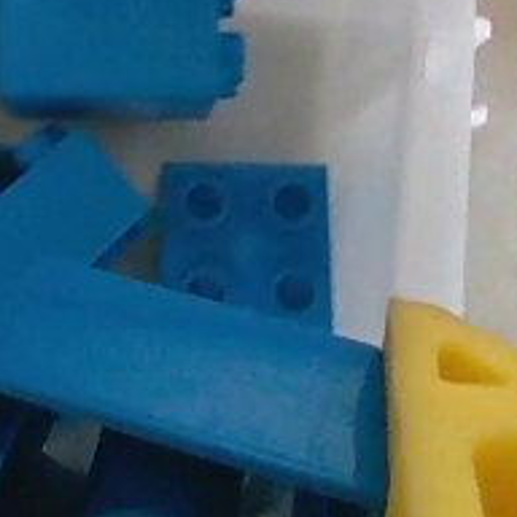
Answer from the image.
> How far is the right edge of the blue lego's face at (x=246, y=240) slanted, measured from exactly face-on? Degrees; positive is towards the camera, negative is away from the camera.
-7
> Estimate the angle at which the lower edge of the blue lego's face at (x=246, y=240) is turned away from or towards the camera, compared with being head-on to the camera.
1 degree towards
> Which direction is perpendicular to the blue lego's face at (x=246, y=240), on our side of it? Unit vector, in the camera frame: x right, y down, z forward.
[0.12, 0.00, -0.99]
